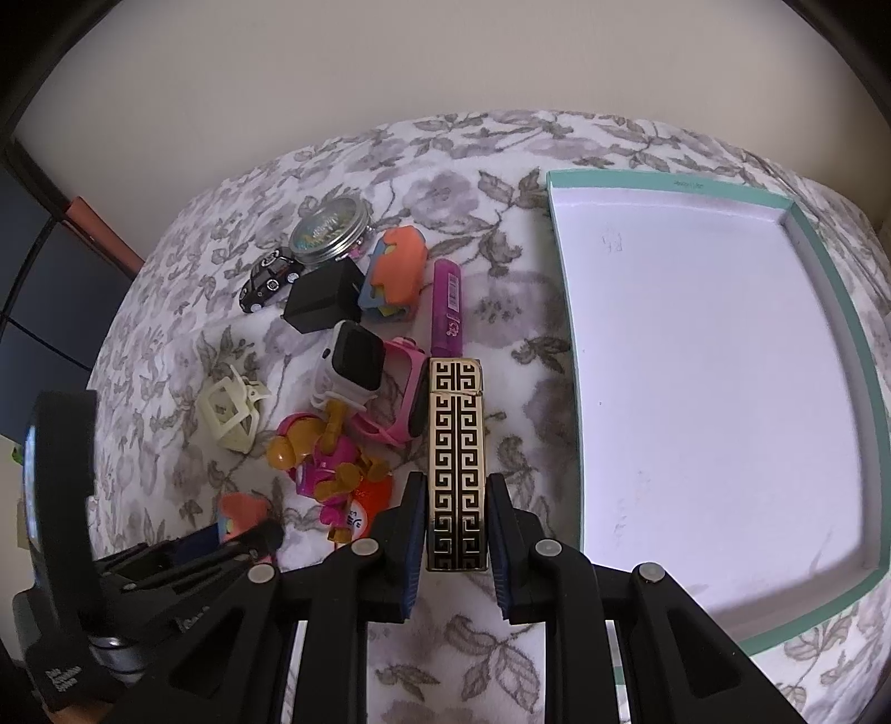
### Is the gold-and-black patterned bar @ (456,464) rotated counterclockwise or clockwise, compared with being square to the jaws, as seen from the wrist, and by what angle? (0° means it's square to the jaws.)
0°

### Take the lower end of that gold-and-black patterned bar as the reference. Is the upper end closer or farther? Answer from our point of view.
Farther

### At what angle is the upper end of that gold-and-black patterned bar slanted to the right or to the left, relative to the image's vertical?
0°

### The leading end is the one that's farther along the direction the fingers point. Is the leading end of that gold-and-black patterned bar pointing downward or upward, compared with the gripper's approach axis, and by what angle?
Upward by 48°

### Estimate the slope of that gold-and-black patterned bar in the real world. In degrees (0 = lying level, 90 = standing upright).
6°

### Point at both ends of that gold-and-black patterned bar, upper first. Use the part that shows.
(455,357) and (457,570)

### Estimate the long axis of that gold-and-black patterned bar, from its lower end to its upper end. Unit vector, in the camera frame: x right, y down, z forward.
[0.01, -0.84, 0.54]

